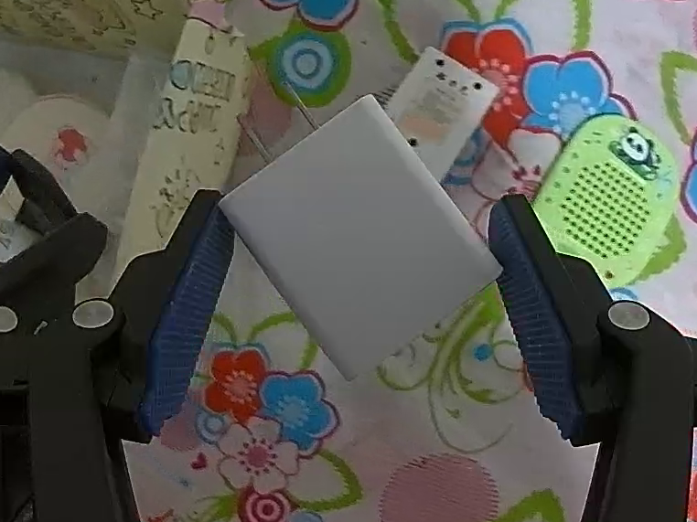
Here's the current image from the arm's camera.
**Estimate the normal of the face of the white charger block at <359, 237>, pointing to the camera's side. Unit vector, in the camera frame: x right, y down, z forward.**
[-0.11, 0.09, -0.99]

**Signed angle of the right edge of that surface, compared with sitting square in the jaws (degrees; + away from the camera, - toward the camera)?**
-5

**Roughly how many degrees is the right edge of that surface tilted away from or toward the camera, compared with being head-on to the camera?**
Toward the camera by 5 degrees.

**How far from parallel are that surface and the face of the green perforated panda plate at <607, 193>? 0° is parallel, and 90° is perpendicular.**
10 degrees.

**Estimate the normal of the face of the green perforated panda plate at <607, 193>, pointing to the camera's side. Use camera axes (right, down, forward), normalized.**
[-0.03, -0.07, -1.00]

